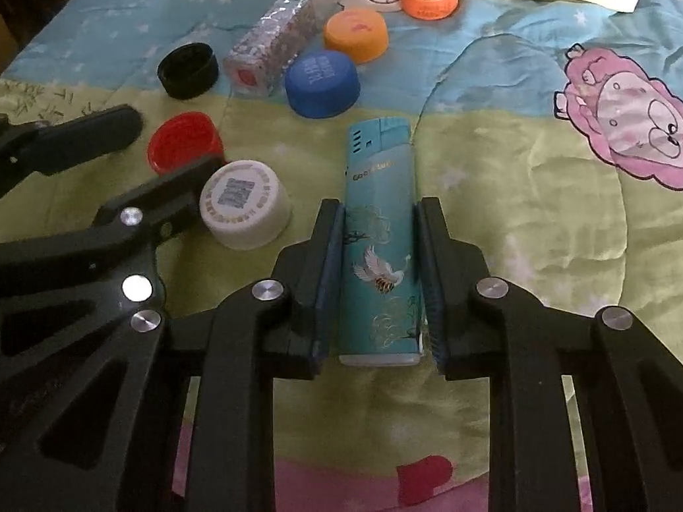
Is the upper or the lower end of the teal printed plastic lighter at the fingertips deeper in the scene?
upper
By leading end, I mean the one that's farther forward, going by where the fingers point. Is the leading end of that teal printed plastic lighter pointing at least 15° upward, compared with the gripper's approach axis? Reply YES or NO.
YES
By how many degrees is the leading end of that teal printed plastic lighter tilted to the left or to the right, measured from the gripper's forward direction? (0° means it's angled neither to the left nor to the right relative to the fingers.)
1° left
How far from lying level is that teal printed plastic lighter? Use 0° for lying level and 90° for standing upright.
1°
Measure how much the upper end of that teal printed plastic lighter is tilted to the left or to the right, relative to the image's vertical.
0°
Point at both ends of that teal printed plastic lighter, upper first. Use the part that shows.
380,116 and 382,366
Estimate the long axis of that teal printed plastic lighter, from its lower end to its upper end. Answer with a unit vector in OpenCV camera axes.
x=0.04, y=-0.93, z=0.36
